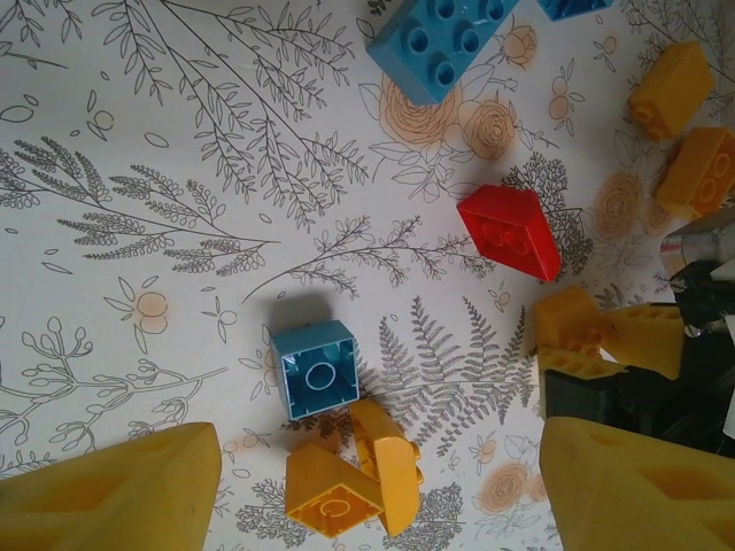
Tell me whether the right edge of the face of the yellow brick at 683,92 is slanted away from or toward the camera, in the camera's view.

Away from the camera.

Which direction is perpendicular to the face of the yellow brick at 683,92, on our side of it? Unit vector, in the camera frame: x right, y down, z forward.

x=0.39, y=0.27, z=-0.88

